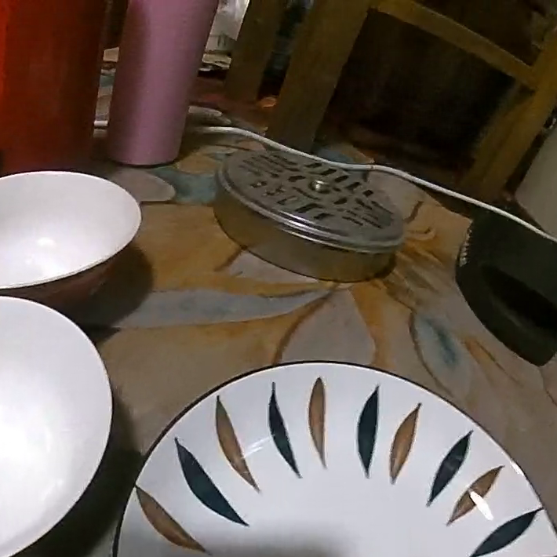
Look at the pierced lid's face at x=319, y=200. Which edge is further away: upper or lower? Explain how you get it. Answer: Normal (right, down, forward): [0.29, -0.78, -0.55]
Result: the upper edge
